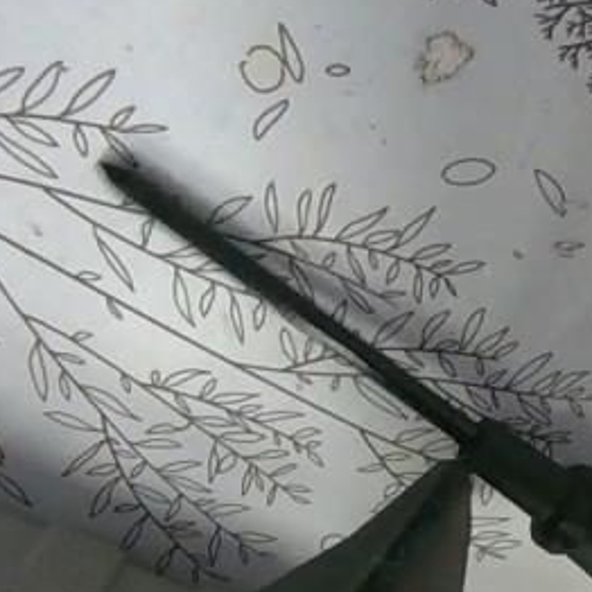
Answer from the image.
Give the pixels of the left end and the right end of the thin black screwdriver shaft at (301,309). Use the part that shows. (103,162) and (477,438)
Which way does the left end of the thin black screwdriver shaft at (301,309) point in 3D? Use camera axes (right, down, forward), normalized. x=-0.79, y=-0.61, z=-0.09
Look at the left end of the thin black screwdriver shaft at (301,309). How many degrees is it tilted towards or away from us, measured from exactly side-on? towards by 6 degrees
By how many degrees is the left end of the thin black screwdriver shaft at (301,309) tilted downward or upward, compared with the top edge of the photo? up by 36 degrees
